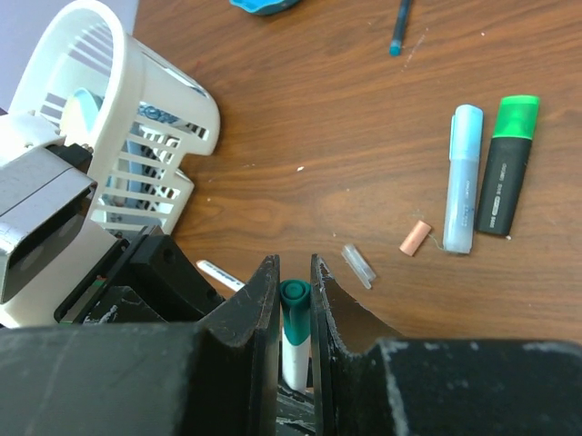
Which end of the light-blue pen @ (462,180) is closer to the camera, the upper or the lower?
lower
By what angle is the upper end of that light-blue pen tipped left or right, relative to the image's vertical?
right by 4 deg
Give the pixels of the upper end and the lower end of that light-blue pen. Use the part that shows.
(467,104) and (457,253)
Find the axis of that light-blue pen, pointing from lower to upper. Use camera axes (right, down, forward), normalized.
(0.11, -0.99, 0.11)
